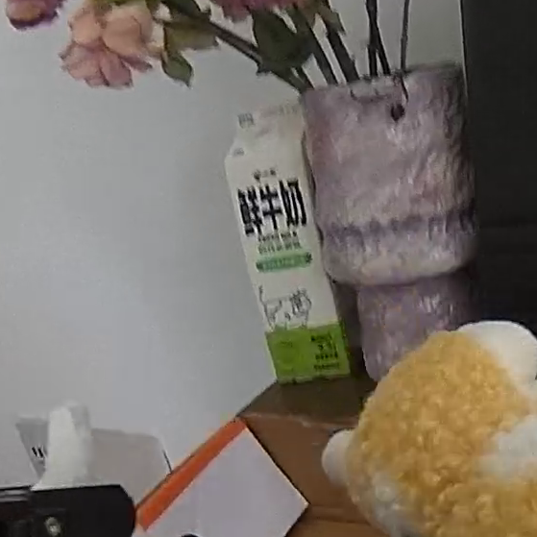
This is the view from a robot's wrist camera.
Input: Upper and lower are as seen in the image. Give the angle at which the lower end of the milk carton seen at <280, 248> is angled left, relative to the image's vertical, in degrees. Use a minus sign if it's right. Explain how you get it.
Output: Ends: lower <314, 383>; upper <254, 112>
Result: -12
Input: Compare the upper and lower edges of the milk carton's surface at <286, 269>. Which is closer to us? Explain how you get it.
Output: Normal (right, down, forward): [-0.39, 0.29, -0.87]
Result: upper
